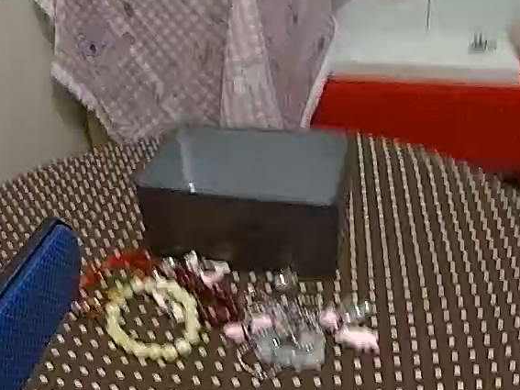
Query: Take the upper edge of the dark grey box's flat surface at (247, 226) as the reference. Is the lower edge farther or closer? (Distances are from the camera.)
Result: Farther.
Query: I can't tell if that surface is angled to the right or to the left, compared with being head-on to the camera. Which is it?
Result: Left.
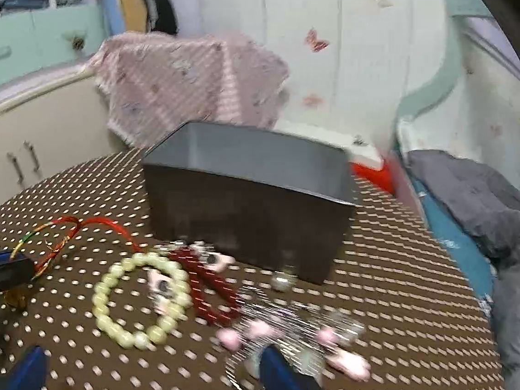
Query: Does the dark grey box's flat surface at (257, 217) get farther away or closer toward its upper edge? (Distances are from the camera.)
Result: Closer.
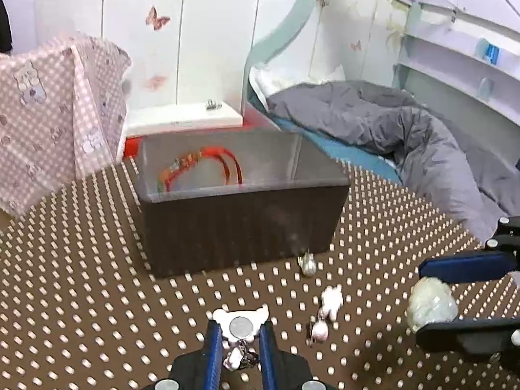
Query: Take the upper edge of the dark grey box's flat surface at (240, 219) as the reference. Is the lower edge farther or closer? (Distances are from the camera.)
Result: Farther.
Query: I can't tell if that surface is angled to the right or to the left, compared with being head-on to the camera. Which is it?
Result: Right.
